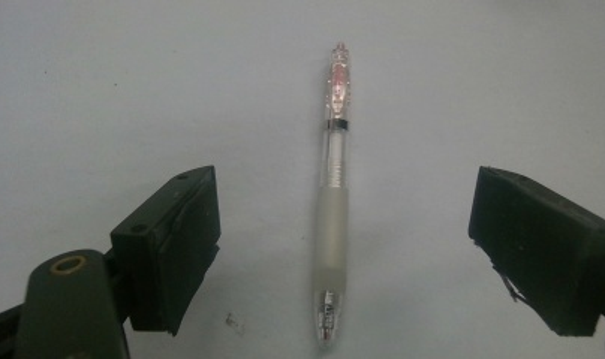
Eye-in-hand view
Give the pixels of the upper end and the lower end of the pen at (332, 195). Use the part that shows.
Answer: (340, 44) and (324, 352)
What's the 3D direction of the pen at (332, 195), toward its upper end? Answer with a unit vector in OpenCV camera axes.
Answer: (0.09, -0.86, 0.51)
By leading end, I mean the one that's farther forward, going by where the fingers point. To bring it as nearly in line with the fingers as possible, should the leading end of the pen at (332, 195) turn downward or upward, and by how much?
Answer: turn it 42 degrees downward
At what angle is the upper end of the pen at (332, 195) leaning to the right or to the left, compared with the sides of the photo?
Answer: 3 degrees to the right
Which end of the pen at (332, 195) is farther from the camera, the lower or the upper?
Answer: the upper end
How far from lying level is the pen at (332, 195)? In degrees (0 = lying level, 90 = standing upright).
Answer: 2 degrees
